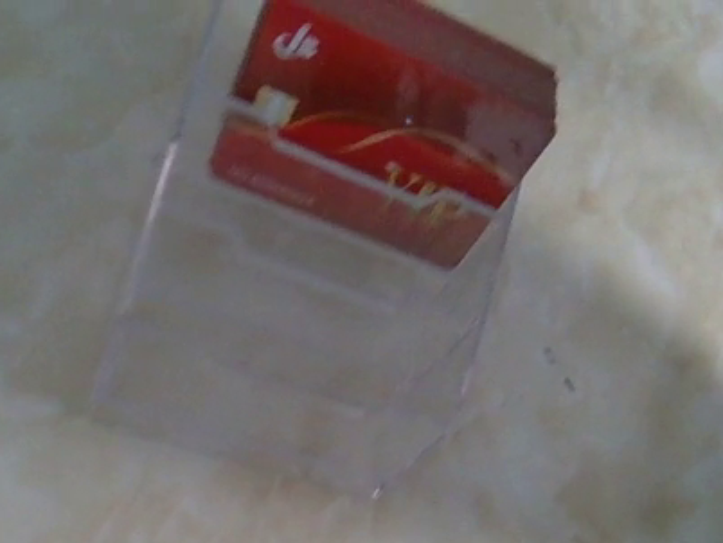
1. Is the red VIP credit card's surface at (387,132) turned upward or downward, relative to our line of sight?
Downward
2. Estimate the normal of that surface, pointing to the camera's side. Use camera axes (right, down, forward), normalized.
x=0.04, y=0.59, z=-0.81
